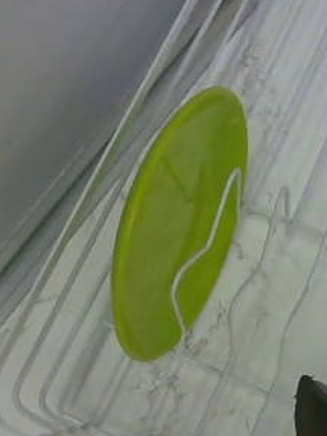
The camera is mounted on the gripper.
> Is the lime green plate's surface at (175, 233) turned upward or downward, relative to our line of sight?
Down
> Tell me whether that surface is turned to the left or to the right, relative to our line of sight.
Right
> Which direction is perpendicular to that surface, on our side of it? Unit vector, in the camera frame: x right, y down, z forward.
[0.89, 0.24, -0.39]
